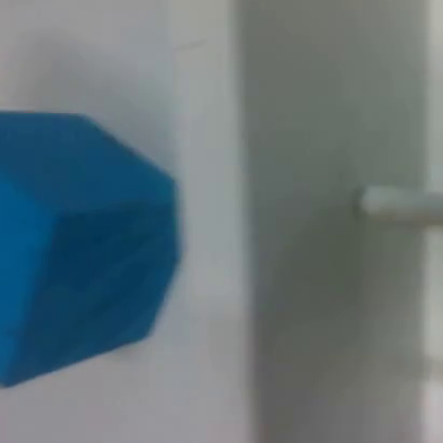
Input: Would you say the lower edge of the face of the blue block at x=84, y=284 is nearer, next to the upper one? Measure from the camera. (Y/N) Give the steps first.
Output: Normal (right, down, forward): (0.74, 0.48, -0.46)
Result: N
